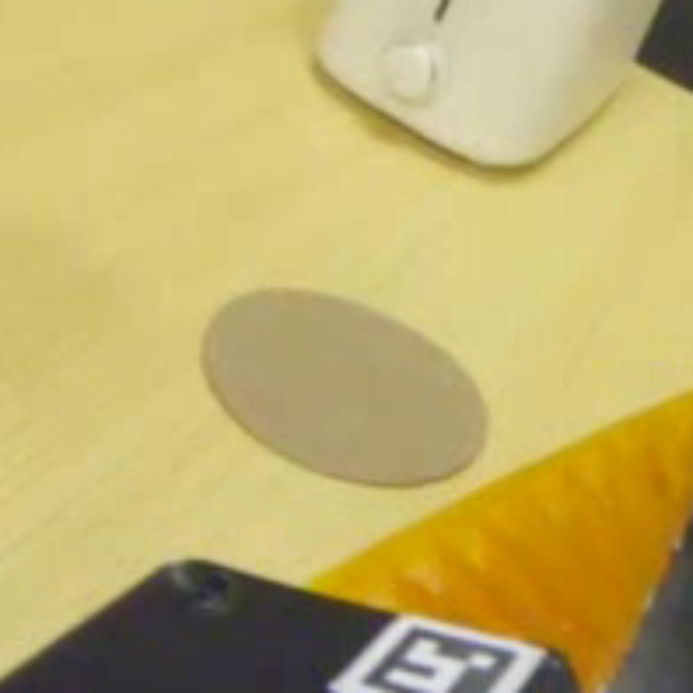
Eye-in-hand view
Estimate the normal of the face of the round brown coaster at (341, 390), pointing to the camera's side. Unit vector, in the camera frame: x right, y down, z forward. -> (0.25, -0.69, -0.68)
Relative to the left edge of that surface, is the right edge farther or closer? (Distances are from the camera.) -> farther
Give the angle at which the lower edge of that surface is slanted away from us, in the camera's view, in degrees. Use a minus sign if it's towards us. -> -43
